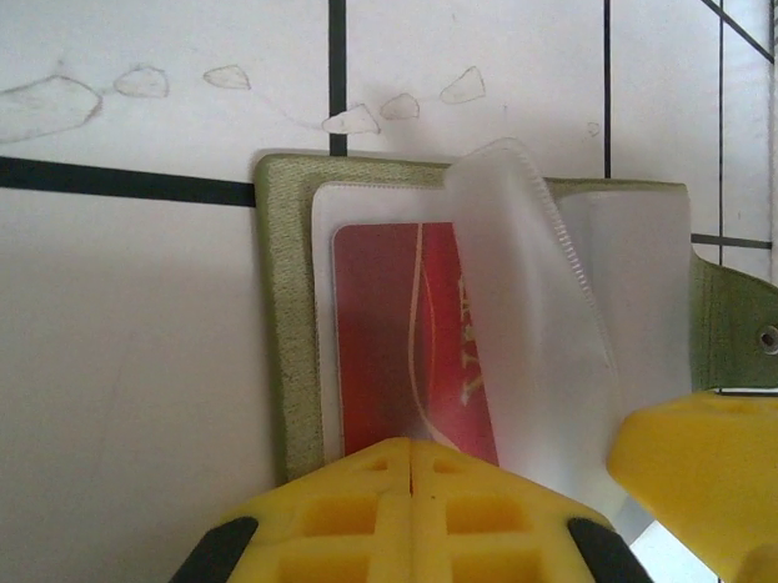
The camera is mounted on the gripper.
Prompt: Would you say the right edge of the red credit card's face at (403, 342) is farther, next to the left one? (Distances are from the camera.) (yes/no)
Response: Yes

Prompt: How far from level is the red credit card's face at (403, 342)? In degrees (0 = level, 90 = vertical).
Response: 2 degrees

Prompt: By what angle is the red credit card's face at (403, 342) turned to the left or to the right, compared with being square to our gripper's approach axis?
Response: Right by 40 degrees

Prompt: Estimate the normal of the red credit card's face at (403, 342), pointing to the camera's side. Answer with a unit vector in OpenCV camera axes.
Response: (0.59, 0.00, -0.81)

